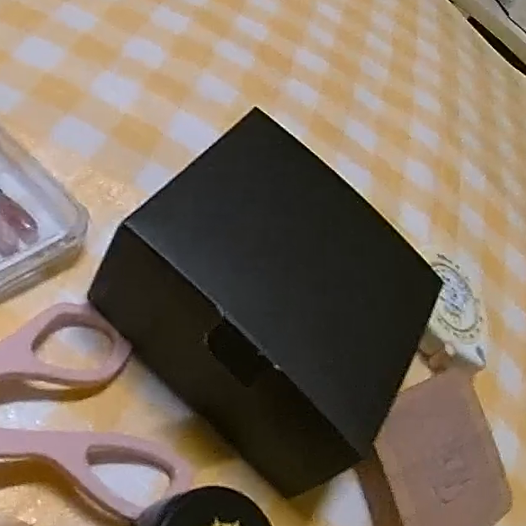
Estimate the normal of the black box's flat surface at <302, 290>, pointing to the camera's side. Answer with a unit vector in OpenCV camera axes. (0.48, -0.55, -0.68)
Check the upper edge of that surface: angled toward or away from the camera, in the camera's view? away
